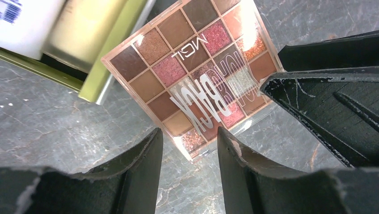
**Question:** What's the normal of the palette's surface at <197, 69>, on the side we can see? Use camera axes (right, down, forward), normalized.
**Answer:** x=0.14, y=0.36, z=-0.92

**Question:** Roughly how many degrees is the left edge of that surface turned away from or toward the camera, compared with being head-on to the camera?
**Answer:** toward by 11°

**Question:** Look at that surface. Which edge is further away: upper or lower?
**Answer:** lower

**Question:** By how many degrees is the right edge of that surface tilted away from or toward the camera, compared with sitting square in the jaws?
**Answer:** away by 9°

